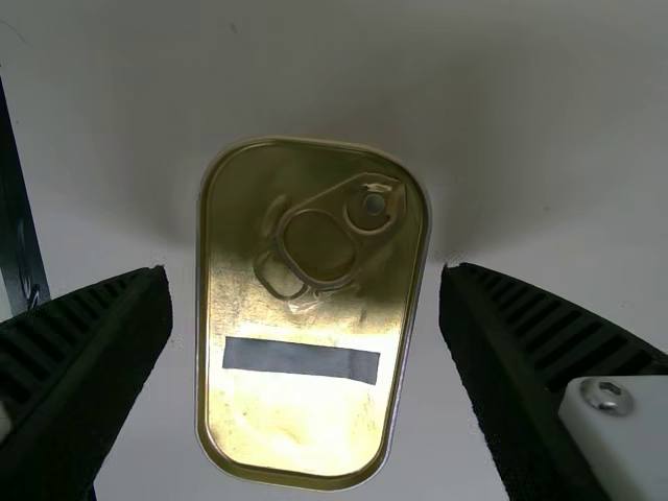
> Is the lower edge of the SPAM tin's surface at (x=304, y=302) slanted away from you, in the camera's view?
Yes.
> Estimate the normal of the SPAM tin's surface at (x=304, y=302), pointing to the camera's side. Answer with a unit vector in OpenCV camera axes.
x=-0.06, y=0.29, z=-0.95
